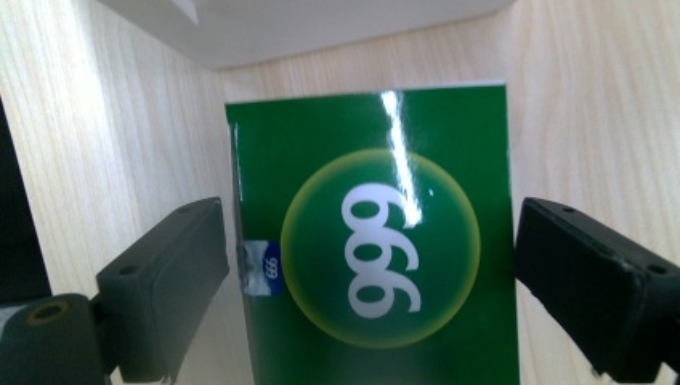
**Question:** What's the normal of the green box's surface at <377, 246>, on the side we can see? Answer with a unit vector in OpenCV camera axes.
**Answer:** x=-0.01, y=0.07, z=-1.00

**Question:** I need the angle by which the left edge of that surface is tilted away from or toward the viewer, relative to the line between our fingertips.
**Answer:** Away by 1°.

